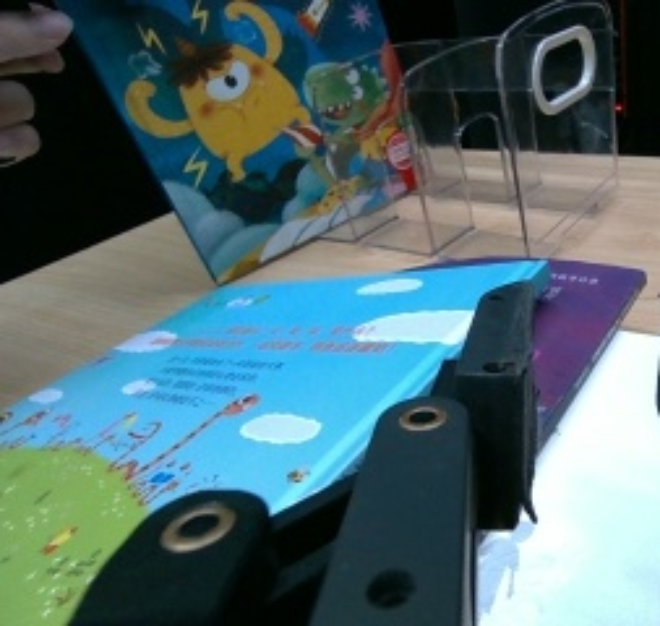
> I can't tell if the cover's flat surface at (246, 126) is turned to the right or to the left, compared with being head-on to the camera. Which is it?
Right
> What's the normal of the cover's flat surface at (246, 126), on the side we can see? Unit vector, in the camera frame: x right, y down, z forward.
[0.50, 0.16, -0.85]
